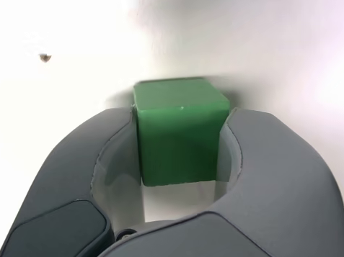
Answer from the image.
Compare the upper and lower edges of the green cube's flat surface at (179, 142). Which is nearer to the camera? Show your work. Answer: Normal (right, down, forward): x=0.13, y=0.37, z=-0.92
Result: the upper edge
